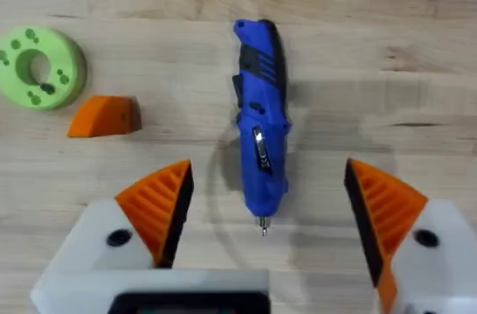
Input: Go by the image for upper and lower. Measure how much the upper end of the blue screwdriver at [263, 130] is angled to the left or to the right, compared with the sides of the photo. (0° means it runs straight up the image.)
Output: 1 degree to the left.
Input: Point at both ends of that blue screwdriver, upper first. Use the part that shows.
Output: [261, 19] and [264, 235]
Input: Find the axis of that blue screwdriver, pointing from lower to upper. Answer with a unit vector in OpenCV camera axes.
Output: x=-0.02, y=-1.00, z=-0.06
